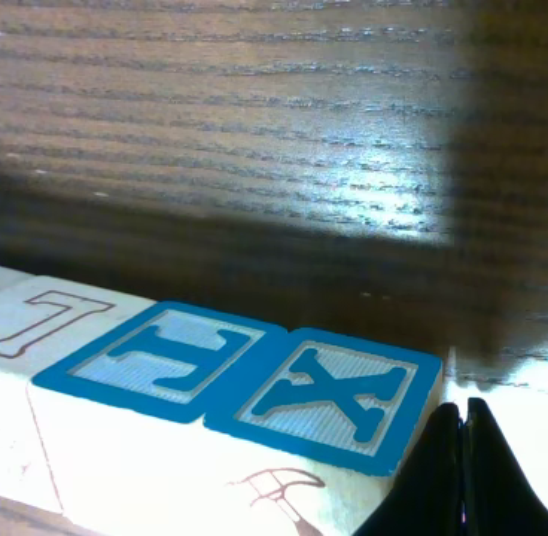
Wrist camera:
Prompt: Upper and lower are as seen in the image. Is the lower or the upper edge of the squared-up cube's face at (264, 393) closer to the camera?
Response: lower

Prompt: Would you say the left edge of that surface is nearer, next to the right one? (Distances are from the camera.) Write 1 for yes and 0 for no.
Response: 0

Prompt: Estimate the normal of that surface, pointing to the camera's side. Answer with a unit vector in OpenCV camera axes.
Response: (-0.11, -0.84, -0.53)

